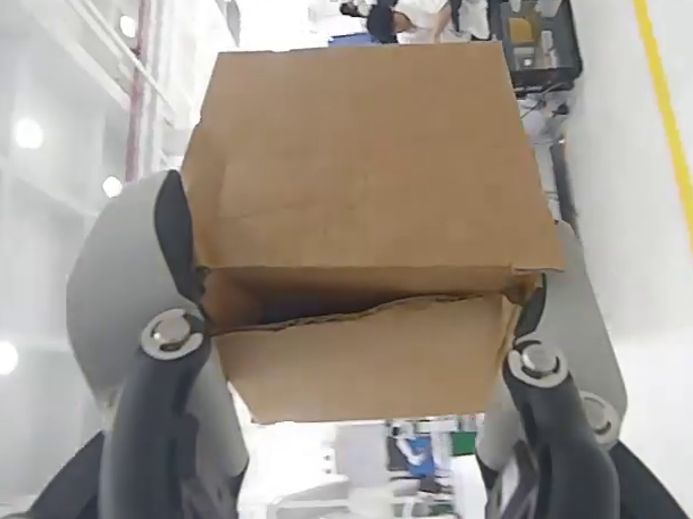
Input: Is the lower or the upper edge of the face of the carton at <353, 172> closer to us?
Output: lower
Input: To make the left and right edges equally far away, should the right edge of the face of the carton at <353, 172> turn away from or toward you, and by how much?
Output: turn it 3° away from me
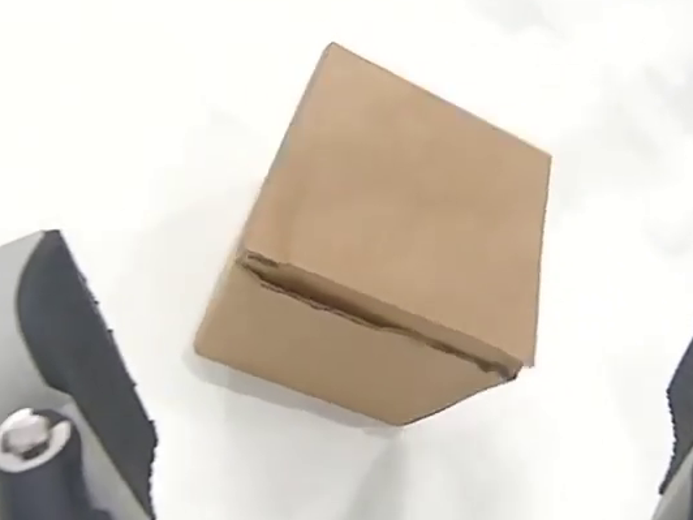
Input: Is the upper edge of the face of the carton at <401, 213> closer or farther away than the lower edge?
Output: farther away
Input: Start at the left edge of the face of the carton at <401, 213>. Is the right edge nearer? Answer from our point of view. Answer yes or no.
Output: no
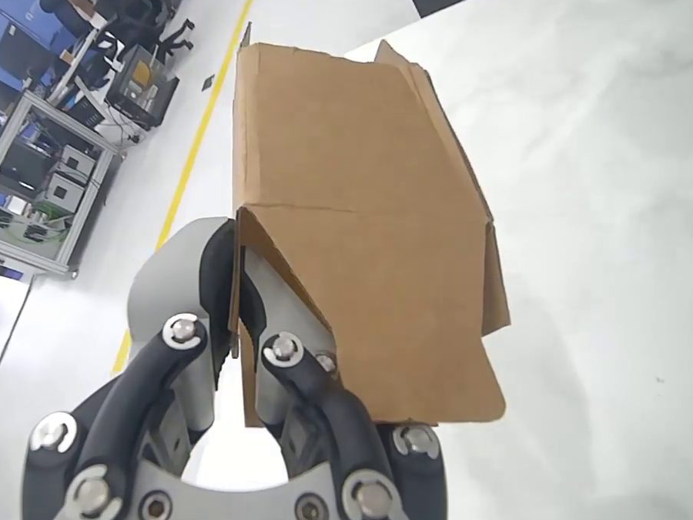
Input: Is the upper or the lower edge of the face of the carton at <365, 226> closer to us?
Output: lower
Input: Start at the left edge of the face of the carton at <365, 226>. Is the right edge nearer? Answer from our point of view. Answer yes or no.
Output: no
